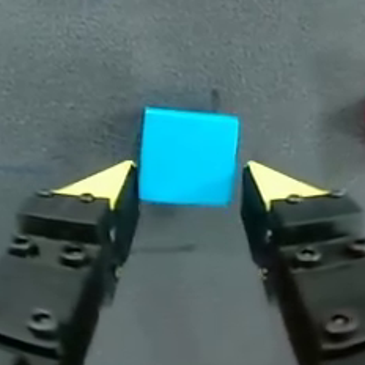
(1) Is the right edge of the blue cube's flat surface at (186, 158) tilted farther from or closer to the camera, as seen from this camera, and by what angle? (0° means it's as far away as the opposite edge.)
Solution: farther by 5 degrees
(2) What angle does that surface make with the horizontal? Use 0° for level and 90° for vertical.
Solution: 1 degree
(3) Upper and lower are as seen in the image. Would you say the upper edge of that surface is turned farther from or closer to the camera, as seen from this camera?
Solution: closer
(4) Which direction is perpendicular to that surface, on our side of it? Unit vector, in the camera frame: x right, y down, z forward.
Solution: x=0.08, y=0.24, z=-0.97
